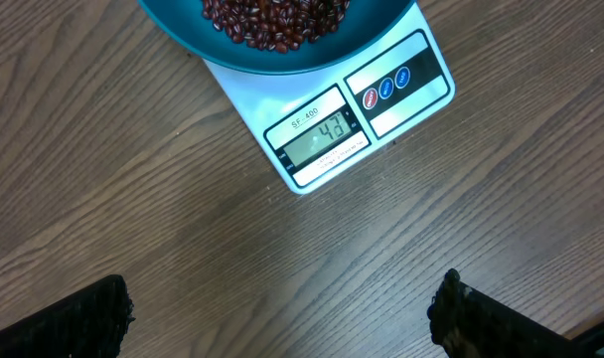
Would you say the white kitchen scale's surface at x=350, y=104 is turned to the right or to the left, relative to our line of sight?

Right

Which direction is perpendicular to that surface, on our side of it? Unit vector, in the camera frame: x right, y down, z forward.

x=0.12, y=0.27, z=-0.96

